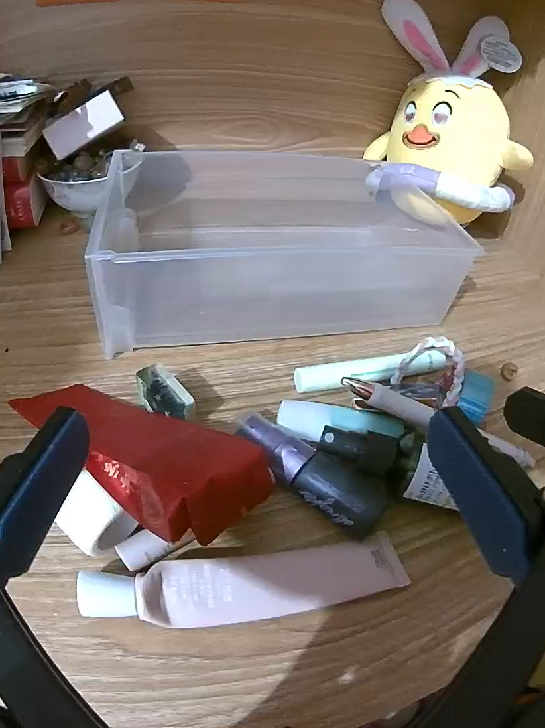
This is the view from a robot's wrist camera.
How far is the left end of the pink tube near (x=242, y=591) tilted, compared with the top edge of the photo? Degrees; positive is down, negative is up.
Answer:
7
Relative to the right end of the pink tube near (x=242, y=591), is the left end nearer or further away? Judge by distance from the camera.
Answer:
nearer
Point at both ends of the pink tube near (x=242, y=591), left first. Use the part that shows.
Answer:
(x=76, y=596) and (x=403, y=555)
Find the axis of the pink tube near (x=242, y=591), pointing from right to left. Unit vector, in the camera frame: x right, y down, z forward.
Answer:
(-0.96, 0.03, -0.29)
